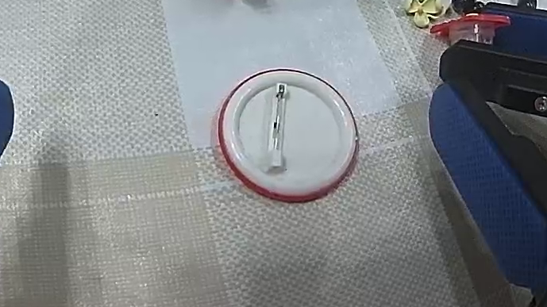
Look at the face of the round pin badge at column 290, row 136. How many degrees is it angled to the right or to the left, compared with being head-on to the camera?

14 deg right

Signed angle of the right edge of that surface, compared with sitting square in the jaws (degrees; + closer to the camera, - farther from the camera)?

-5

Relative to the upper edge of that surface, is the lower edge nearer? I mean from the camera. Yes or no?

Yes

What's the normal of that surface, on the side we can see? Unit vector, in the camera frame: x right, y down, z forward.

[0.20, -0.34, -0.92]

